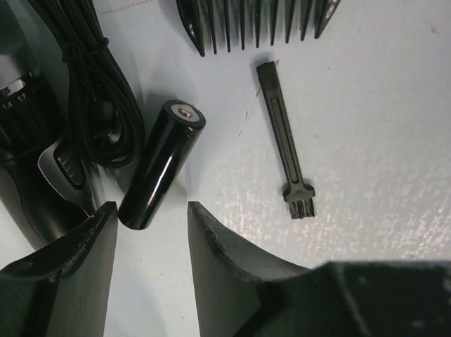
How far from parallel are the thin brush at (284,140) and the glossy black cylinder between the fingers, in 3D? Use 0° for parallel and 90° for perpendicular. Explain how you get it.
Ends: upper (264,63); lower (304,218)
Axis, lower to upper (right, down, forward): x=-0.30, y=-0.76, z=-0.58
Other ends: upper (189,104); lower (128,228)
Other axis, lower to upper: x=0.48, y=-0.75, z=-0.45
Result: 46 degrees
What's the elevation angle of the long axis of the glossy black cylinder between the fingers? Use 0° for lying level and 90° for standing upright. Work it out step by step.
Ends: upper (189,104); lower (128,228)
Axis, lower to upper (right, down, forward): x=0.48, y=-0.75, z=-0.45
Up: x=0.02, y=0.60, z=-0.80
Result: 5 degrees
